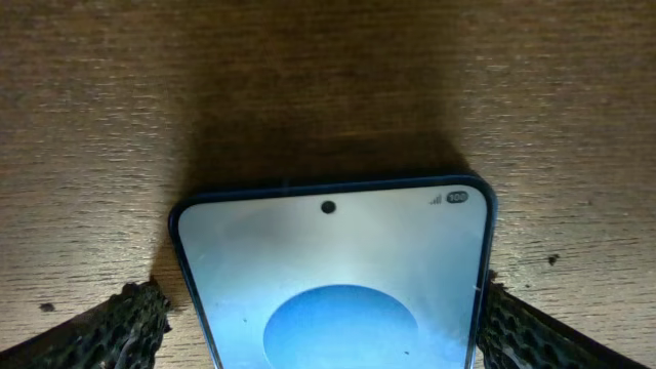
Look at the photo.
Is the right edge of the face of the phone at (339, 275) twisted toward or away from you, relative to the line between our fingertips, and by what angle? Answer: 0°
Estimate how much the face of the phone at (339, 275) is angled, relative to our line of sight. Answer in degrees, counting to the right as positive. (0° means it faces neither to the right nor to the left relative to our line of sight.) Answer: 2
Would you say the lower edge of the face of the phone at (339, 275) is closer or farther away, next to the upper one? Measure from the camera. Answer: Farther away
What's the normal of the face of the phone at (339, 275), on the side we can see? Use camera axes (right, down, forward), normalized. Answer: [0.00, 0.41, -0.91]
